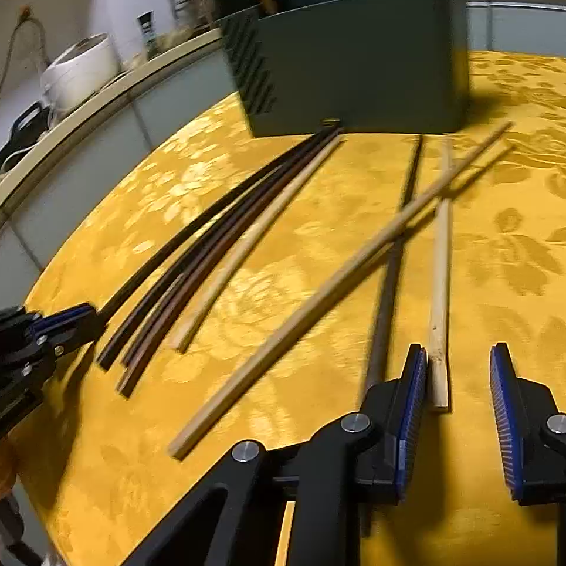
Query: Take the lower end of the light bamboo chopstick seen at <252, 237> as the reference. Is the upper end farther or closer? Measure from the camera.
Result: farther
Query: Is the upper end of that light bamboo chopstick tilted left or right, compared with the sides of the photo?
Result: right
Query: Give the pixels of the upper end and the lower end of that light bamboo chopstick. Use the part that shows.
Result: <343, 135> and <176, 350>
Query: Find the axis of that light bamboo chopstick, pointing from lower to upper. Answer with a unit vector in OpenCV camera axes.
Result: x=0.49, y=-0.74, z=0.46
